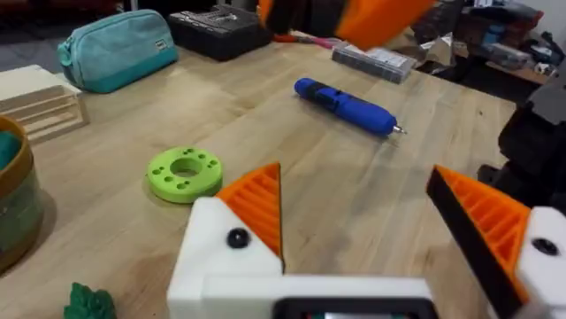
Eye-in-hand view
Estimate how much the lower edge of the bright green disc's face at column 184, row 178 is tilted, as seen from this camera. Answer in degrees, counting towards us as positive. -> 48
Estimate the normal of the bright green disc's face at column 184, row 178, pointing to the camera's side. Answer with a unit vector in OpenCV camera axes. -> x=0.15, y=-0.78, z=-0.61
